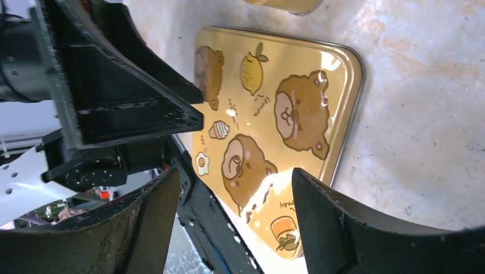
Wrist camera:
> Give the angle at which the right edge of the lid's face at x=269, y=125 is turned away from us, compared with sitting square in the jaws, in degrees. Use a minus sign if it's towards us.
-50
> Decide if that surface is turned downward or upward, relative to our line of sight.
Down
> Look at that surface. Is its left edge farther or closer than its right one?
Farther
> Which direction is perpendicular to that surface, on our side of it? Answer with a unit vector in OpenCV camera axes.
(-0.76, 0.19, -0.63)
